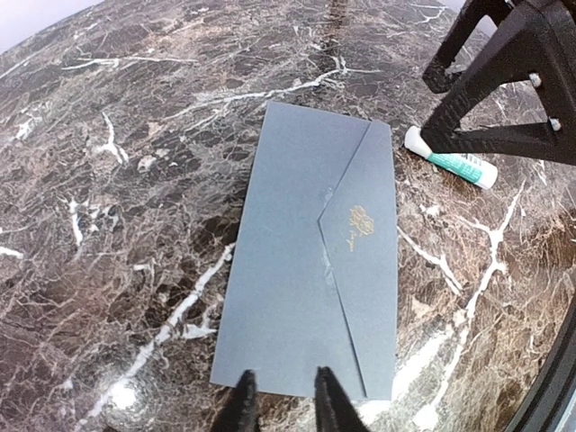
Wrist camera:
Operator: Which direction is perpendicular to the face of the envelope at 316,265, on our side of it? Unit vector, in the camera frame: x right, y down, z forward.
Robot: x=0.13, y=-0.44, z=-0.89
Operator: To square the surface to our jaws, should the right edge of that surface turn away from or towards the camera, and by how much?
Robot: Turn it 7 degrees towards the camera.
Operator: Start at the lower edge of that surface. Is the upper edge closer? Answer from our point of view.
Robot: No.
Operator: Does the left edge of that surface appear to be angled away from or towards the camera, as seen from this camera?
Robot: Towards.
